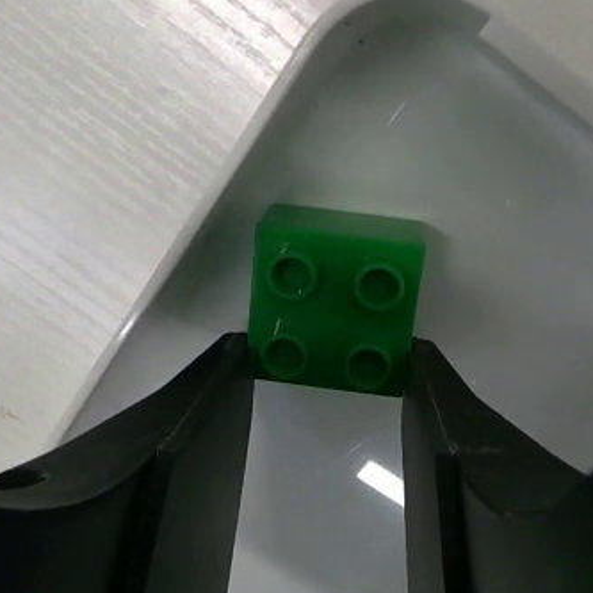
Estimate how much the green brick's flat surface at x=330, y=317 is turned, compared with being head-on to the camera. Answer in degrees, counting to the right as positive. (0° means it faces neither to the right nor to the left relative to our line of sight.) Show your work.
Normal (right, down, forward): (-0.18, 0.30, -0.94)
Result: -8

